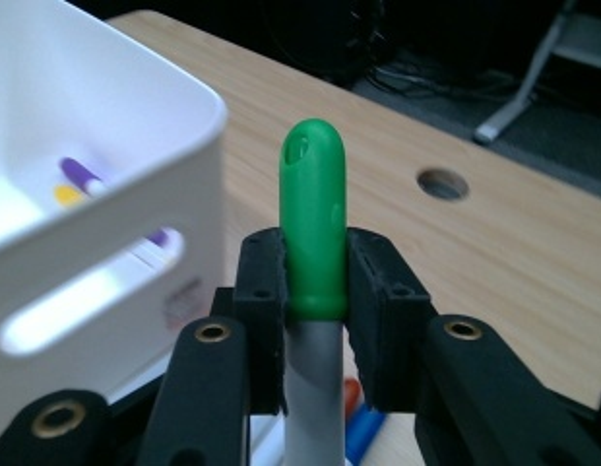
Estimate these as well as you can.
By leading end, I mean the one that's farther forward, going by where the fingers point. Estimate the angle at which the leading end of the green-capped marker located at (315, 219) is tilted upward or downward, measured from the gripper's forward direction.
Upward by 69°

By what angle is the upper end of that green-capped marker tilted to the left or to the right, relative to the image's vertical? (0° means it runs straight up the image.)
To the left by 1°

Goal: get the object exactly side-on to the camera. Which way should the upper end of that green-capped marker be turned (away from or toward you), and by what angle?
Turn it toward me by 5°

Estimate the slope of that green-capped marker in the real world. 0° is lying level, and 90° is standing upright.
41°

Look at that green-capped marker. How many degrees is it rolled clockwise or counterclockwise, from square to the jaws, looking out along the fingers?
Counterclockwise by 1°

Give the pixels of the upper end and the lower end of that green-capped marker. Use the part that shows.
(313, 119) and (316, 319)

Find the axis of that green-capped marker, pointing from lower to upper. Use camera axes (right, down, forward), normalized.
[-0.01, -1.00, 0.05]

